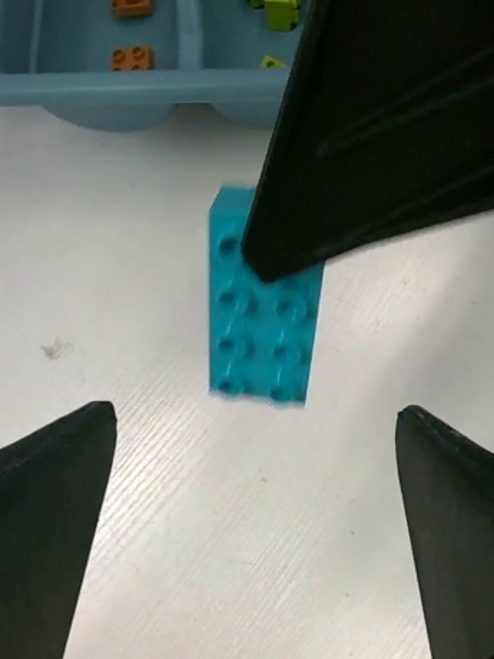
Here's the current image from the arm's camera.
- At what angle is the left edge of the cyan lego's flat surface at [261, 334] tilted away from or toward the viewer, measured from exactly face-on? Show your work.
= Normal (right, down, forward): [-0.14, 0.40, -0.91]
Result: 7 degrees away
